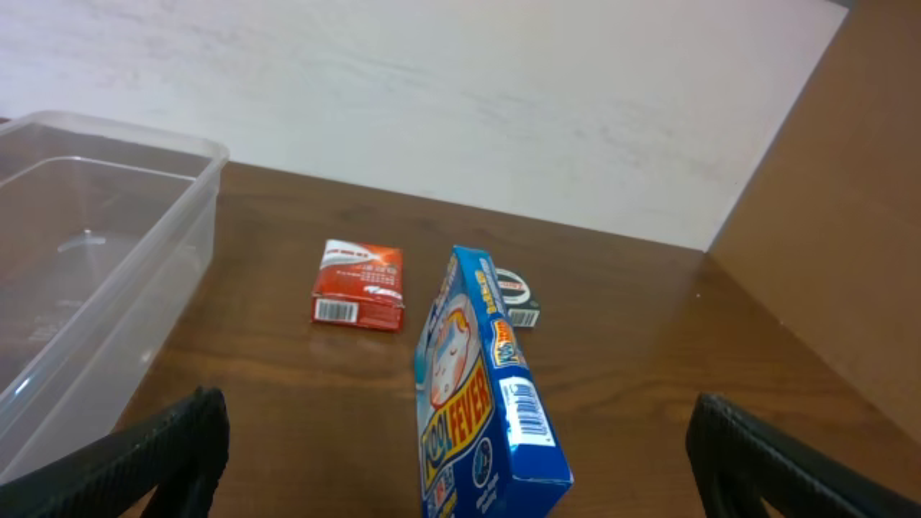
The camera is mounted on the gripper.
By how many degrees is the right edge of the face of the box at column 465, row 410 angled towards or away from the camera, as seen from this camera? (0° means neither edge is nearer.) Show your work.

Normal (right, down, forward): x=-0.93, y=-0.23, z=-0.28
Result: 69 deg towards

